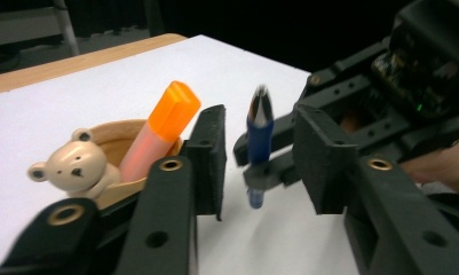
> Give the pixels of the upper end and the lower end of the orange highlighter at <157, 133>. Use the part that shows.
<190, 88> and <123, 182>
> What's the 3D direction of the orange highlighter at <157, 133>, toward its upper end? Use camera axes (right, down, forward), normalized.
x=0.60, y=-0.71, z=-0.37
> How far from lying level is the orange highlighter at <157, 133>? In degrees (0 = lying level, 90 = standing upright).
57°.
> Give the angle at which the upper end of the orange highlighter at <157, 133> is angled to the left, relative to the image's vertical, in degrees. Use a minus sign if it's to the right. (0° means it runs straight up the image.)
-35
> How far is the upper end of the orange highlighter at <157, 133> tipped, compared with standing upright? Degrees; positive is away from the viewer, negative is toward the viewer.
0
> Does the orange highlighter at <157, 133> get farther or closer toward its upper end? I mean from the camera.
Closer.
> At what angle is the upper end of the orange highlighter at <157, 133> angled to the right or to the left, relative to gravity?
33° right.
